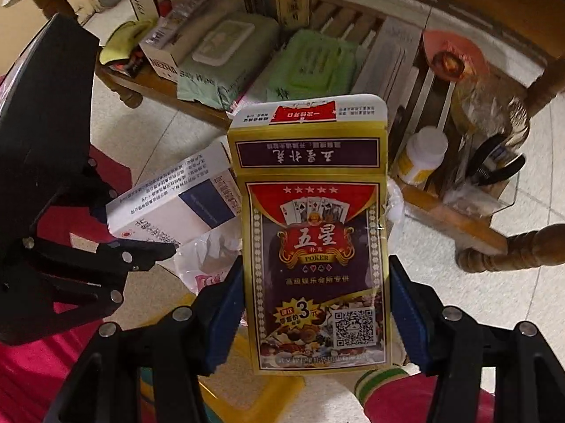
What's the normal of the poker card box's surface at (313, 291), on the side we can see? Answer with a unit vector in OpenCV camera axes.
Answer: [-0.16, -0.18, -0.97]
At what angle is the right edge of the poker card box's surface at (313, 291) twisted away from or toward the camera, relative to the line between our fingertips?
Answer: toward by 2°
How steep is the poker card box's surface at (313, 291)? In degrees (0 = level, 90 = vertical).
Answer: 2°
